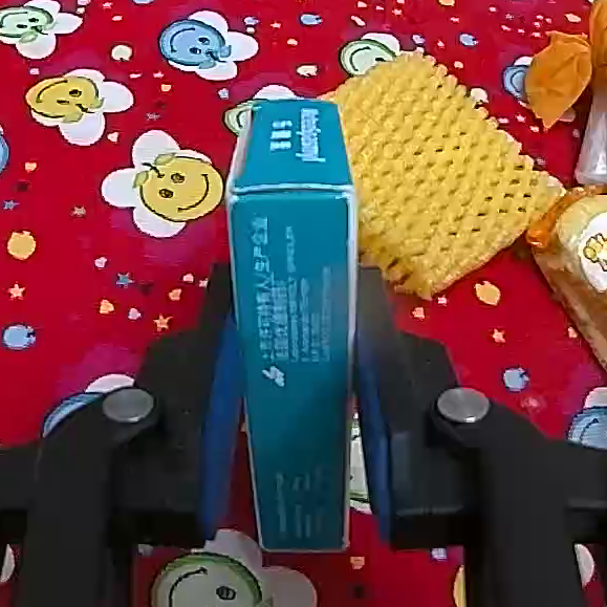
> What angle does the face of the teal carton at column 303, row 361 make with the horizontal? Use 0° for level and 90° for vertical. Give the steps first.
Normal (right, down, forward): [-0.01, 0.54, -0.84]
Up: [0.16, -0.46, -0.88]
Result: 61 degrees
